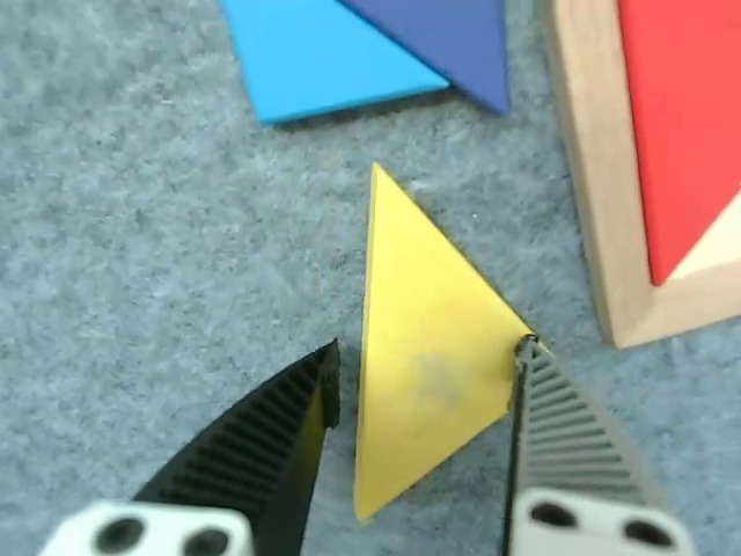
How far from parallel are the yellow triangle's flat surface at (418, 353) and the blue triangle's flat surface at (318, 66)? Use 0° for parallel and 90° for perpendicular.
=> 2°
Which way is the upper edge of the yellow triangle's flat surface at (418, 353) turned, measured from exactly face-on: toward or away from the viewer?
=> Toward the viewer
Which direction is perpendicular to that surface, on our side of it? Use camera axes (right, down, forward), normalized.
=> (0.02, 0.41, -0.91)
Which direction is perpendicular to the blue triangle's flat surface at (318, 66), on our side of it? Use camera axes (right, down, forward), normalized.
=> (0.03, 0.45, -0.89)
